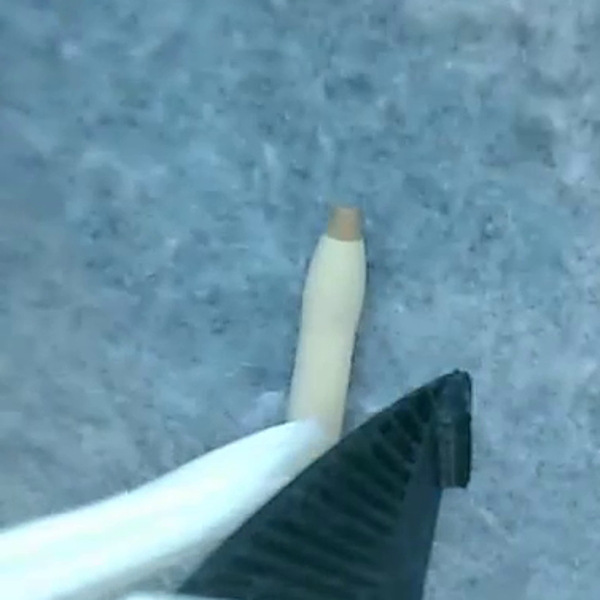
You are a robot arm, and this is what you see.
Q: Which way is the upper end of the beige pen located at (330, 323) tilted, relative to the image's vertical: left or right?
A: right
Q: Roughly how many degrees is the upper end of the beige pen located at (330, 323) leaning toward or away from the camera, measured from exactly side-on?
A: toward by 29 degrees
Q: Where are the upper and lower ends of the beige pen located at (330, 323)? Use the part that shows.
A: (348, 207) and (310, 445)
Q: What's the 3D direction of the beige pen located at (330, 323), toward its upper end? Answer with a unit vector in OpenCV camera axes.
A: (0.11, -0.89, -0.44)
